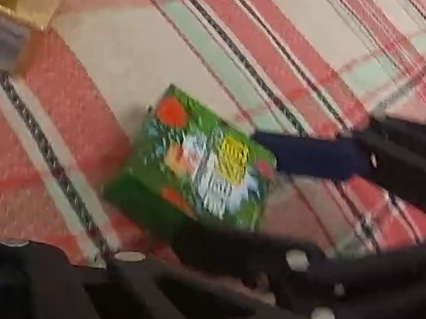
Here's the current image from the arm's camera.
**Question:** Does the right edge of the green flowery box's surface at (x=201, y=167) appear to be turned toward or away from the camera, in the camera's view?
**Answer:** away

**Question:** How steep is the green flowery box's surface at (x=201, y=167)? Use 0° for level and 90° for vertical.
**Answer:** 3°

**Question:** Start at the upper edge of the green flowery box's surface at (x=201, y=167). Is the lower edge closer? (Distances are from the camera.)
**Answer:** yes

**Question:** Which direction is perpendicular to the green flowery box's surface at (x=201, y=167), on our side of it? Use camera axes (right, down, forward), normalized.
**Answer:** (0.51, -0.55, -0.66)

